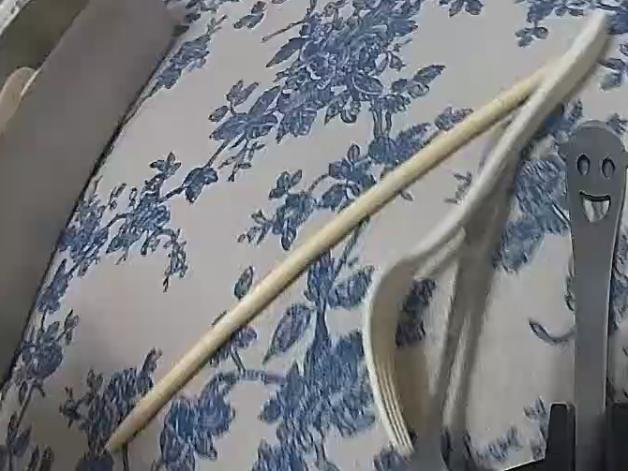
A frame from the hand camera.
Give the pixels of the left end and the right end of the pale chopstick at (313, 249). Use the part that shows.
(107, 449) and (547, 73)

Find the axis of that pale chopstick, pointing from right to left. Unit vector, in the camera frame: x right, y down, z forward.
(-0.78, 0.63, 0.05)

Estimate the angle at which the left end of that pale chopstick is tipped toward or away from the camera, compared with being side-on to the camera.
5 degrees away from the camera

